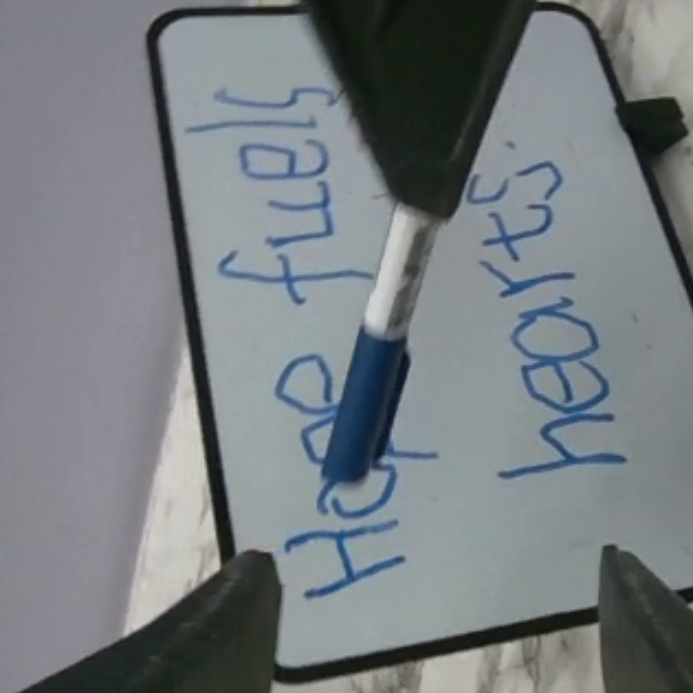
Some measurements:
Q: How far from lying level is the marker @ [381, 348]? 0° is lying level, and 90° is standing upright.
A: 21°.
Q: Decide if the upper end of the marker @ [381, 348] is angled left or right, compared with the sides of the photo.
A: Right.
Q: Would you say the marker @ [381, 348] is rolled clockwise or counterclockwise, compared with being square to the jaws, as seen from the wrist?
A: Clockwise.
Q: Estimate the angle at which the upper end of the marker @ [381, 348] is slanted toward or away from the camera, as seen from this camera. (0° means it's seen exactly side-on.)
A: 34° toward.
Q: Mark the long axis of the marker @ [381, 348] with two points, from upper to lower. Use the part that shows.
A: [417, 209] and [346, 485]
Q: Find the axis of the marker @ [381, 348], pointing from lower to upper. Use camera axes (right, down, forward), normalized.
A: (0.19, -0.81, -0.55)
